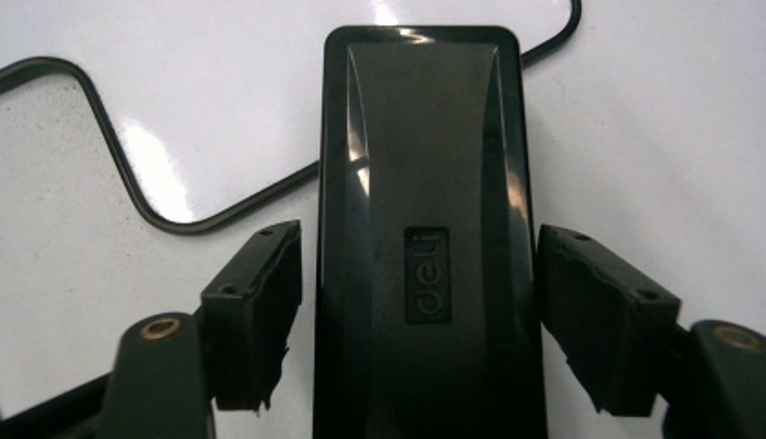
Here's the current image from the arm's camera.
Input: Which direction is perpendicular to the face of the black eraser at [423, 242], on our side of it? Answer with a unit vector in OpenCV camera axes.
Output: (-0.01, -0.22, -0.97)
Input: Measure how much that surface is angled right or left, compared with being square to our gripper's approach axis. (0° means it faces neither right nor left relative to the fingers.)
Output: Left by 2 degrees.
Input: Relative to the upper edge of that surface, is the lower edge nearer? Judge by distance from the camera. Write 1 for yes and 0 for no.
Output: 1
